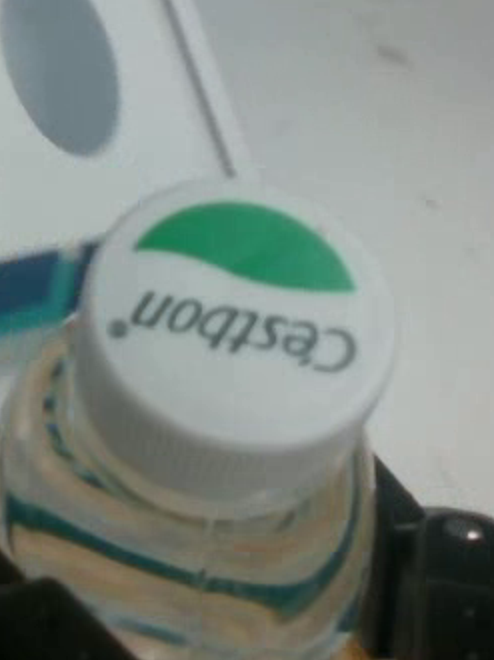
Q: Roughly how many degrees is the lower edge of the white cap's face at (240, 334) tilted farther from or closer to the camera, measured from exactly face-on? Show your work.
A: Normal (right, down, forward): x=0.14, y=-0.57, z=-0.81
Result: Closer by 35 deg.
